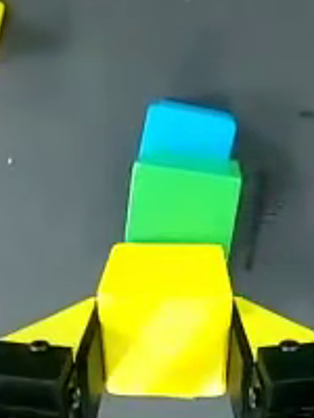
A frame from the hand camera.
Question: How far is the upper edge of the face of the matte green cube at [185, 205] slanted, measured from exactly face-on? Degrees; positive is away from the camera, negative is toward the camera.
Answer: -16

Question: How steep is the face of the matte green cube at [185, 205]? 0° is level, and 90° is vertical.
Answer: 0°

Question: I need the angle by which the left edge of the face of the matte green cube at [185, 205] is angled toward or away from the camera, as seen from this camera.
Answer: Away from the camera by 6°

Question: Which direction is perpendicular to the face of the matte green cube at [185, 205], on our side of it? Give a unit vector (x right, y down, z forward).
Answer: x=-0.16, y=0.28, z=-0.95

